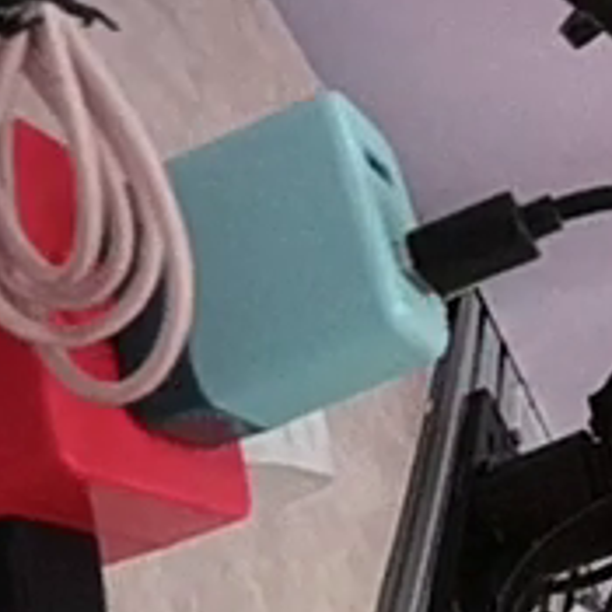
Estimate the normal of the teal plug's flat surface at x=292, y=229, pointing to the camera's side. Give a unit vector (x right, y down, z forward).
x=-0.34, y=-0.20, z=-0.92
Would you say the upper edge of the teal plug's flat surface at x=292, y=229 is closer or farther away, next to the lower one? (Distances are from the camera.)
Farther away
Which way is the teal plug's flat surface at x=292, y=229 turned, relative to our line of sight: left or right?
Left
